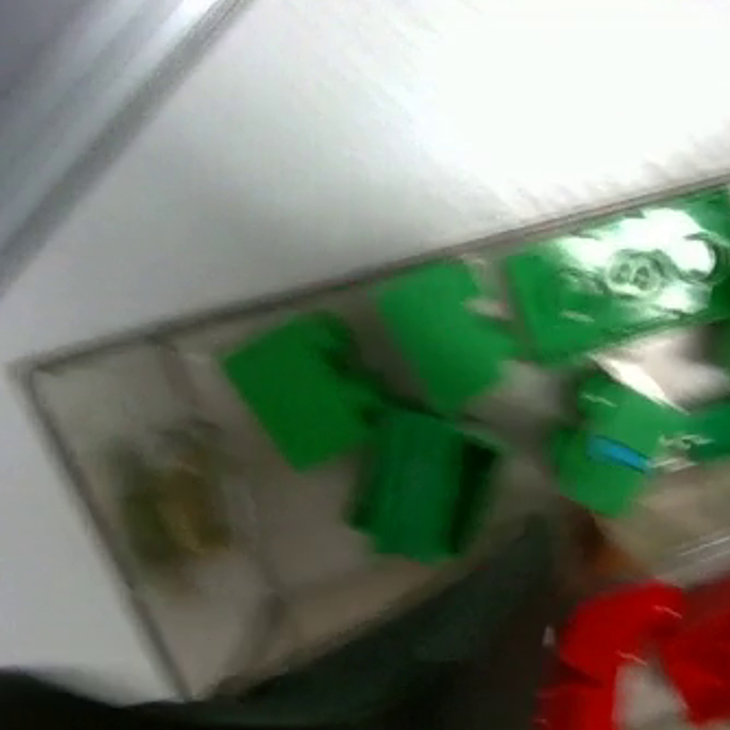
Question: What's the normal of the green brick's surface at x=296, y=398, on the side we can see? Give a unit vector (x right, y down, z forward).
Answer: [-0.12, 0.15, -0.98]

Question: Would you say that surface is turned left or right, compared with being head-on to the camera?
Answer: left

